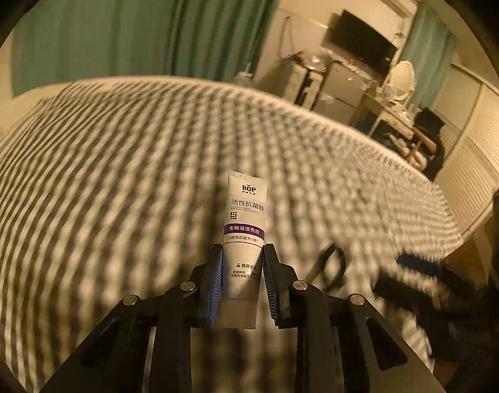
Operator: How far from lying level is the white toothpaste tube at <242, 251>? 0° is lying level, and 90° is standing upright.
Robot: 8 degrees
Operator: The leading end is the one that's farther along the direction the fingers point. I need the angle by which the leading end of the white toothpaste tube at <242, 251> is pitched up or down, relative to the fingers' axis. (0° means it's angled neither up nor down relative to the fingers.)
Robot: up by 45 degrees
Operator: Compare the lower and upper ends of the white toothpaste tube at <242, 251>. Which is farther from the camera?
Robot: the upper end
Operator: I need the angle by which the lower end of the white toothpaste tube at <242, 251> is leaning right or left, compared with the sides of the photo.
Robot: left by 4 degrees
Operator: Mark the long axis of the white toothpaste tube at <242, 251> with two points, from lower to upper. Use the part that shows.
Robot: <237, 329> and <247, 172>
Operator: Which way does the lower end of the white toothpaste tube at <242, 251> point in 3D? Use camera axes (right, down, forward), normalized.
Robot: [-0.04, 0.86, -0.51]
